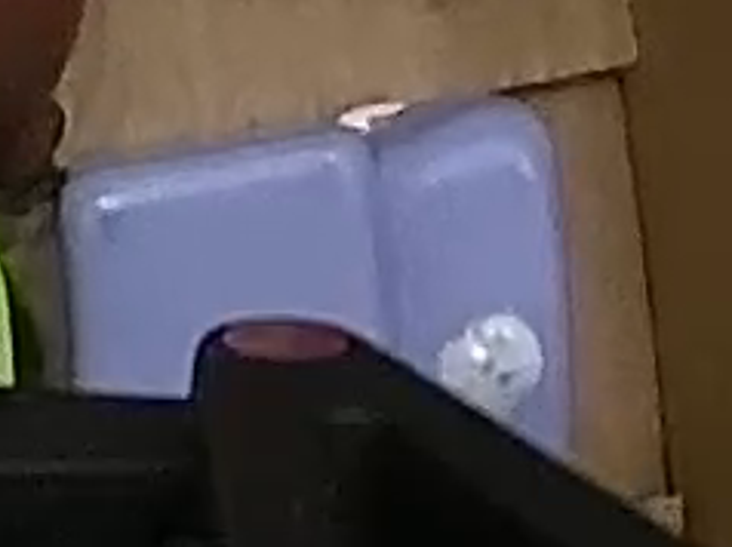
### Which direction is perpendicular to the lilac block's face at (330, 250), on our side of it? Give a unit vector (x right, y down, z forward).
(0.13, 0.02, -0.99)

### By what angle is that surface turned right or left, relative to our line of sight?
7° right

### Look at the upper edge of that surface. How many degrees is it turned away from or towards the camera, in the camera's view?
0°

